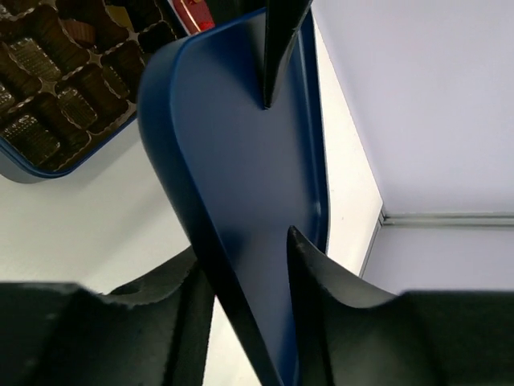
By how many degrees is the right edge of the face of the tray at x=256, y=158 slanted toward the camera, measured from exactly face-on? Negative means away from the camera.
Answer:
-70
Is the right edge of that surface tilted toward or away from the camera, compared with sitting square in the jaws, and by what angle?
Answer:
70 deg away from the camera
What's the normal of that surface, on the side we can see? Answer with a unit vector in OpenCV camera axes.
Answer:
(0.94, -0.01, -0.35)
